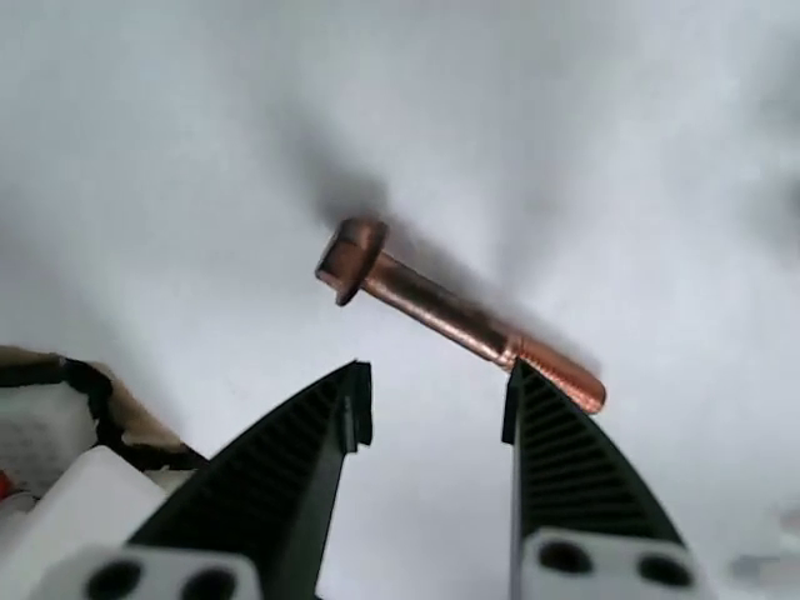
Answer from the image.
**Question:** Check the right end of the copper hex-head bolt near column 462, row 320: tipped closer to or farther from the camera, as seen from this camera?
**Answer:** Farther

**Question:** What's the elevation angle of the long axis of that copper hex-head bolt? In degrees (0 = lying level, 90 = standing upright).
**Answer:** 3°

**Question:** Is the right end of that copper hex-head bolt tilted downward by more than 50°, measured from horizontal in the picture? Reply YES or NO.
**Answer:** NO

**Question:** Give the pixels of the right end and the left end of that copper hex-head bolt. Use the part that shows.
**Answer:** column 607, row 398 and column 326, row 248

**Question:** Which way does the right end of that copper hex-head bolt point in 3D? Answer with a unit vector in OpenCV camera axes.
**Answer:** x=0.88, y=0.47, z=0.09

